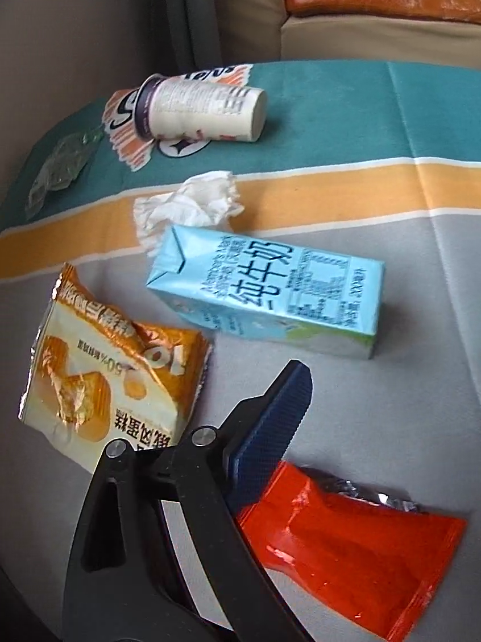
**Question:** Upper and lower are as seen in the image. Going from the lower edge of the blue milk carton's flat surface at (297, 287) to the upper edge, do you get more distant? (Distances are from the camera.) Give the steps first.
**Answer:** Normal (right, down, forward): [-0.26, -0.34, -0.91]
Result: yes

